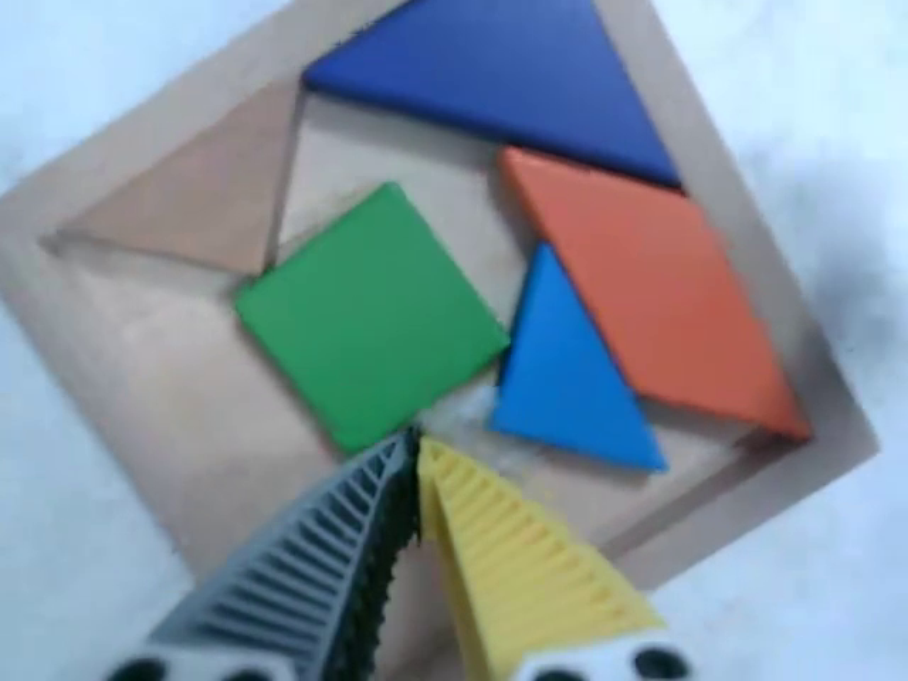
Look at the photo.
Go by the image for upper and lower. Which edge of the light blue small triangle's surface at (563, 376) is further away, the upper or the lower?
Lower
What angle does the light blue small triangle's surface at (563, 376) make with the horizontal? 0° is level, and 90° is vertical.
3 degrees
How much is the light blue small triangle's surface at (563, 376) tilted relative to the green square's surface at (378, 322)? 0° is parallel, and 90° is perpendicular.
4 degrees
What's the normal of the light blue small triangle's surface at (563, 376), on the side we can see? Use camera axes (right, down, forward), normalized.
(0.06, 0.12, -0.99)
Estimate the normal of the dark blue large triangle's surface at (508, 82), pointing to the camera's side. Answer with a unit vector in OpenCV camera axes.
(0.03, 0.08, -1.00)
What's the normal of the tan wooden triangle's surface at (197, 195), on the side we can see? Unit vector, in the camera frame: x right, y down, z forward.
(0.04, 0.19, -0.98)
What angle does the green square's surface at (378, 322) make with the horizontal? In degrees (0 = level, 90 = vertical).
3 degrees
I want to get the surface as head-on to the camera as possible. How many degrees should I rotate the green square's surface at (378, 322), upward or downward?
Turn it 5 degrees up
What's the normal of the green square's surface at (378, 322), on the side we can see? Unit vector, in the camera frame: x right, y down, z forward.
(-0.01, 0.11, -0.99)
